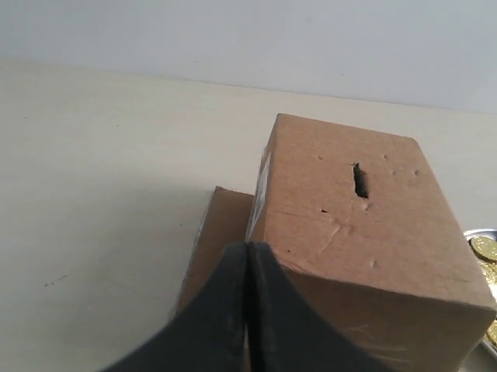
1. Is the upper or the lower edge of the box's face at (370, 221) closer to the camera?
Lower.
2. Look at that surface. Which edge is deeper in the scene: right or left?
Right.
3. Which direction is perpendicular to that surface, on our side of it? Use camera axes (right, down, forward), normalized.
(0.14, -0.78, -0.61)
